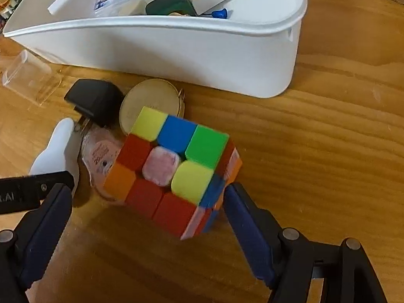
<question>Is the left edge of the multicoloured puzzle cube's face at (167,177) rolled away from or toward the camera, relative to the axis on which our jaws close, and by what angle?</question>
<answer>27 degrees away from the camera.</answer>
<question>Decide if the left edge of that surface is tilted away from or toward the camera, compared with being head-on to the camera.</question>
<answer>Away from the camera.</answer>
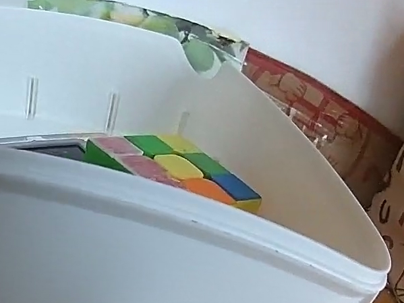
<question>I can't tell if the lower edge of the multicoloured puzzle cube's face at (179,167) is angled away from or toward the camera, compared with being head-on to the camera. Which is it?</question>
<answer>Toward the camera.</answer>
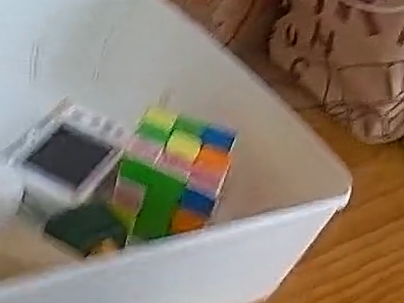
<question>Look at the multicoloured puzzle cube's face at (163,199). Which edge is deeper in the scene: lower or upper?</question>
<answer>The lower edge.</answer>
